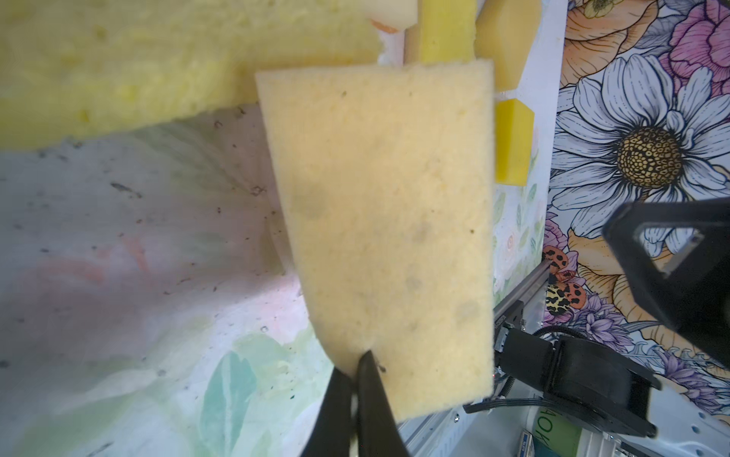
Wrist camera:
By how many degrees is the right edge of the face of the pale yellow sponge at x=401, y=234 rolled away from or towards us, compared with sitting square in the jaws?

11° away

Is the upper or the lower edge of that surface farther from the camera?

Lower

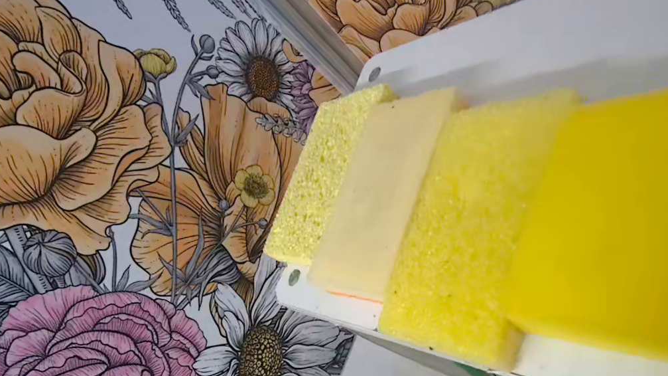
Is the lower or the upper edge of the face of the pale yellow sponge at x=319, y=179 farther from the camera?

Upper

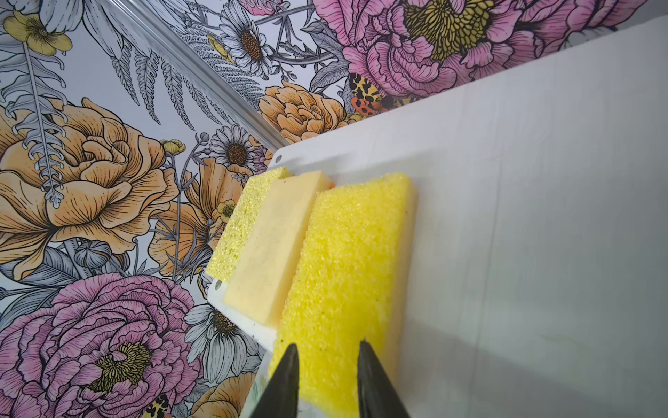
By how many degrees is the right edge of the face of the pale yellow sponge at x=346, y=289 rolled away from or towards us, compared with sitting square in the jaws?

37° towards

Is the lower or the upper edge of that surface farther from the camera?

Upper

